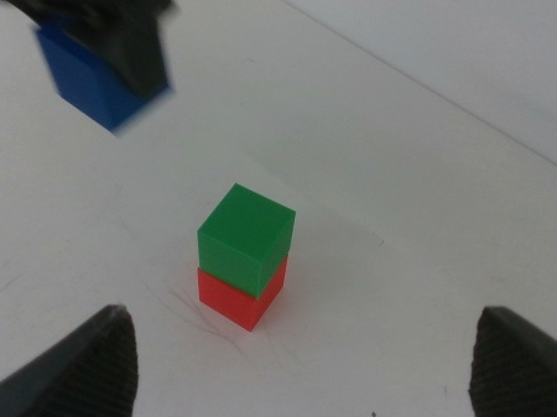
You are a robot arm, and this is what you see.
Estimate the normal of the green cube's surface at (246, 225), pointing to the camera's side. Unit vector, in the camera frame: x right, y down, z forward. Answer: x=0.10, y=-0.60, z=-0.80
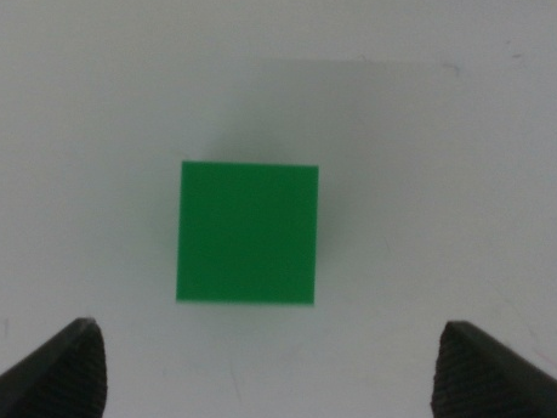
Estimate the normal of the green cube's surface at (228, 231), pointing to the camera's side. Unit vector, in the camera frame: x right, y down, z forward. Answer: x=0.24, y=0.07, z=-0.97
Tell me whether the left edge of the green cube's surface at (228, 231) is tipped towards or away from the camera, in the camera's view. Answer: towards
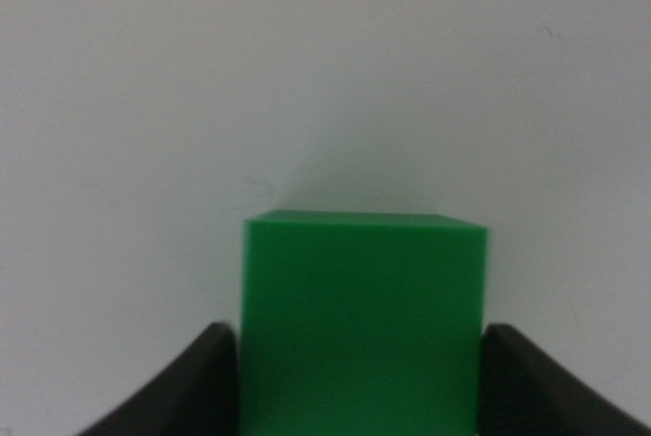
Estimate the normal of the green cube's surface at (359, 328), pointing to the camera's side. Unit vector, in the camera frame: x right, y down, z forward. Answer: x=0.05, y=0.02, z=-1.00
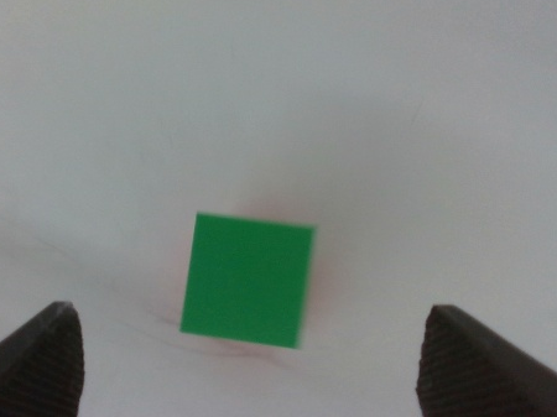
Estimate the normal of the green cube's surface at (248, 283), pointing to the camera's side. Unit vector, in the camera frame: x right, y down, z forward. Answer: x=0.02, y=-0.10, z=-0.99
